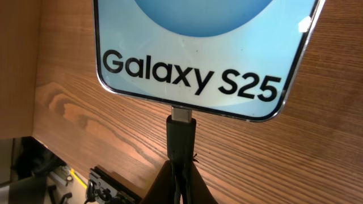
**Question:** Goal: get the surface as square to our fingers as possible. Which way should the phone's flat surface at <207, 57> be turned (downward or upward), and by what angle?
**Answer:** turn it down by 7°

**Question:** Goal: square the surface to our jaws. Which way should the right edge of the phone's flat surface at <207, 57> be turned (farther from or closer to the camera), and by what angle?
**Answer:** turn it farther from the camera by 14°

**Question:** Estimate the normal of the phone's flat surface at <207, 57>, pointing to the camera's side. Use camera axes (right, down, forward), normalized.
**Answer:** x=-0.25, y=0.29, z=-0.92

